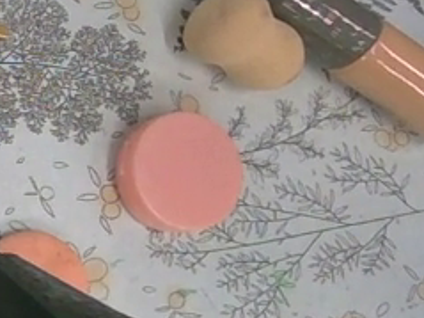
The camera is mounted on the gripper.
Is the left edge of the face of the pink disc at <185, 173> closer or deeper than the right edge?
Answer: closer
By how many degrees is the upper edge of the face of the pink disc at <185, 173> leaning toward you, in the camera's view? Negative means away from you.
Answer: -6
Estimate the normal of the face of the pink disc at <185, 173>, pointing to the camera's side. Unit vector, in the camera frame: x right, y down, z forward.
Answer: (0.58, -0.11, -0.81)
